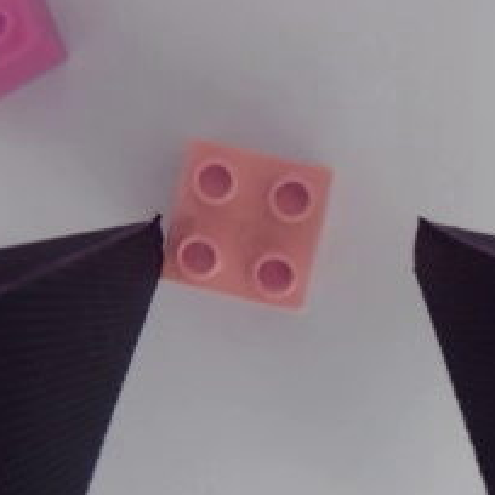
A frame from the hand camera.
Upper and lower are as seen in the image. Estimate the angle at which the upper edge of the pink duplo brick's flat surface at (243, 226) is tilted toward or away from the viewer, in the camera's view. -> toward by 5 deg
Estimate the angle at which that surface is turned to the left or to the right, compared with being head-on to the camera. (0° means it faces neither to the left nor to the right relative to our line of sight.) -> left by 6 deg
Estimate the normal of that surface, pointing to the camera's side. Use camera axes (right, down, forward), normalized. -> x=-0.10, y=0.13, z=-0.99
